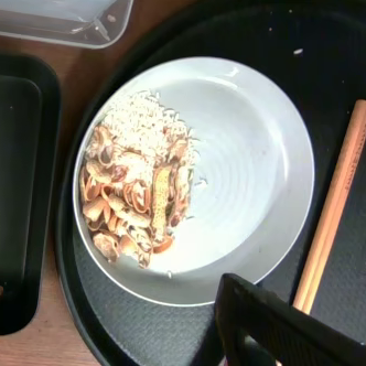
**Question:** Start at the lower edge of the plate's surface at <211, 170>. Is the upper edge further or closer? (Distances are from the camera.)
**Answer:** Closer

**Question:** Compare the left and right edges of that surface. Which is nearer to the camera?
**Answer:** The left edge

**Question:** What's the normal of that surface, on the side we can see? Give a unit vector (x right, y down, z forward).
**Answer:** [0.43, 0.18, -0.88]

